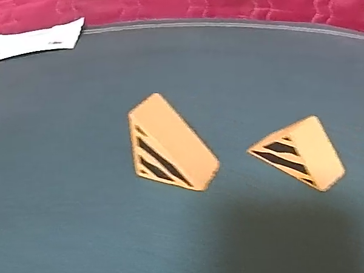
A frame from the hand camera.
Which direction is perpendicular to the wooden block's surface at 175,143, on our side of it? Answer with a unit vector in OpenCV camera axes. [0.60, -0.38, -0.71]
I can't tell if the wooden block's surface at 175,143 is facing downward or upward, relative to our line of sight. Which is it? Upward.
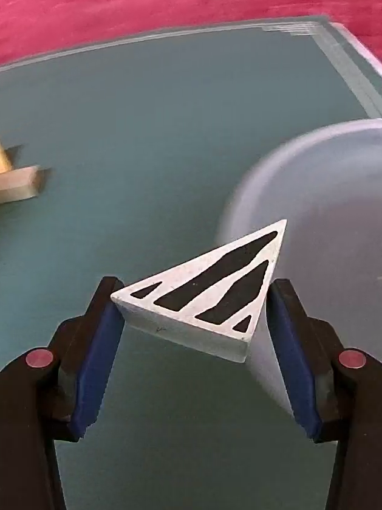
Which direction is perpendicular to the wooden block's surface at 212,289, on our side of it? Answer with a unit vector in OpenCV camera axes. [-0.05, -0.59, -0.80]
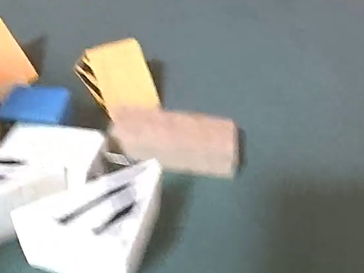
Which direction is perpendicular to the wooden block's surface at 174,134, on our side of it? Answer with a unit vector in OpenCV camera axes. [0.09, -0.71, -0.70]
